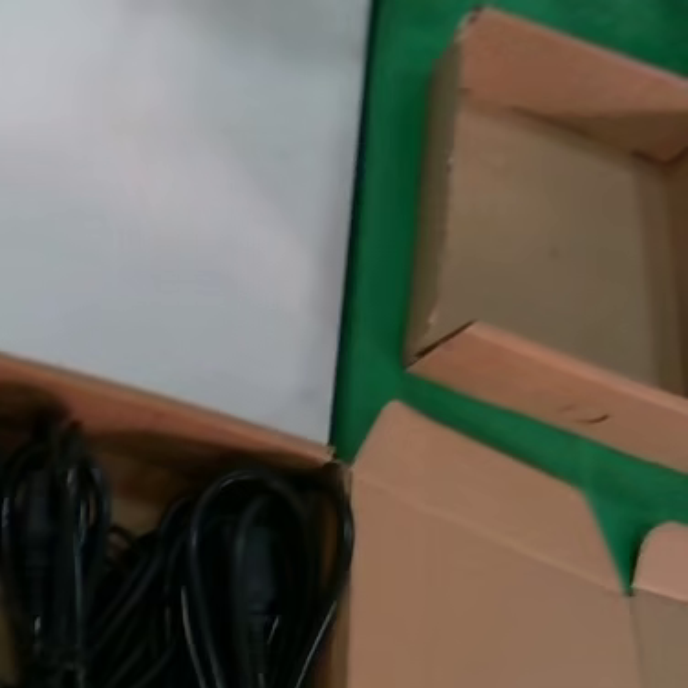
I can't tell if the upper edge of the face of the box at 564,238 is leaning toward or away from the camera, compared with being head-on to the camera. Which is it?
away from the camera
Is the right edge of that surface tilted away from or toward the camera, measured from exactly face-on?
away from the camera
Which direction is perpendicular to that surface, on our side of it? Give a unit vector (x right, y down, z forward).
x=0.44, y=-0.49, z=-0.75
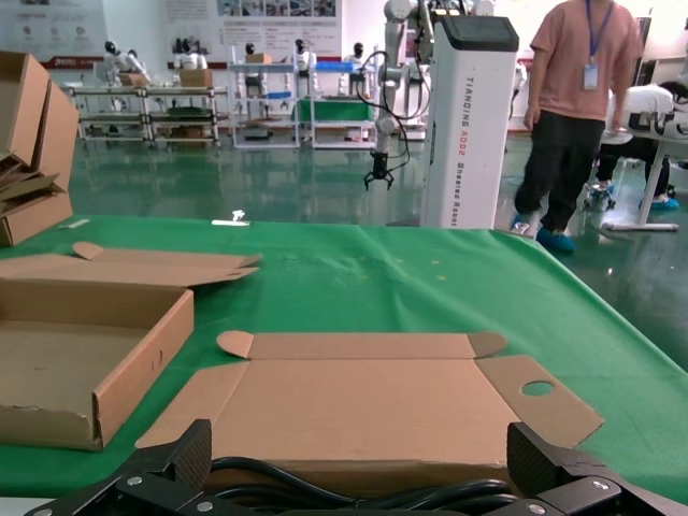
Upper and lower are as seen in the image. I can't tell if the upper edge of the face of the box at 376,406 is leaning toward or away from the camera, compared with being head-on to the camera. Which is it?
away from the camera
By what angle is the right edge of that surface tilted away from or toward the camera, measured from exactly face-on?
2 degrees away from the camera
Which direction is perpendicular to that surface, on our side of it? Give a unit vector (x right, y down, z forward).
x=-0.01, y=-0.99, z=-0.15
